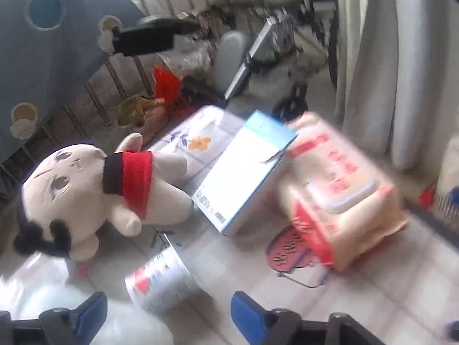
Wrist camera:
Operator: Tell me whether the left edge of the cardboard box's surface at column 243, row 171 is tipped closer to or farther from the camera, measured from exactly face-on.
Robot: Farther from the camera
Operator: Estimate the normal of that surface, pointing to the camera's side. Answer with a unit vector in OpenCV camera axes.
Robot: x=-0.53, y=-0.34, z=-0.78
